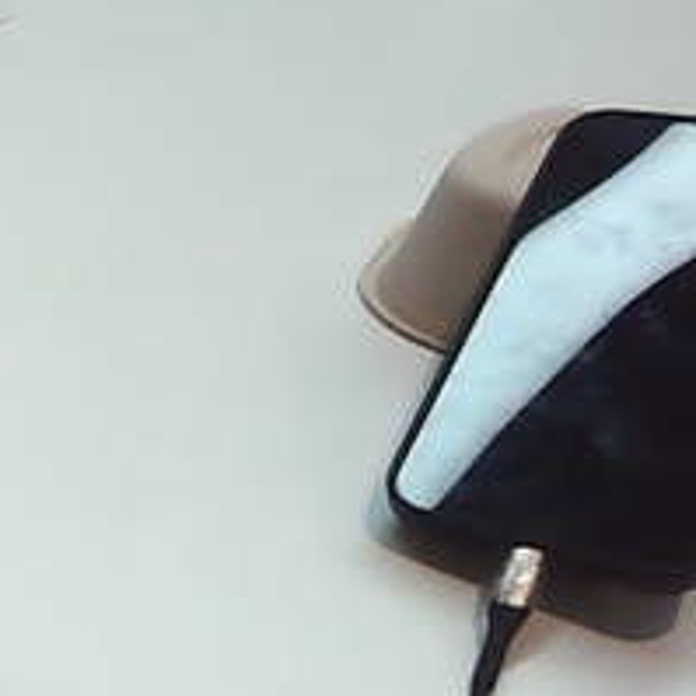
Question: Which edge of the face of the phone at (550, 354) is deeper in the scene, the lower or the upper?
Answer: The upper edge.

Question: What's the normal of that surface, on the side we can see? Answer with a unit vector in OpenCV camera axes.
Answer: (-0.09, -0.64, -0.76)

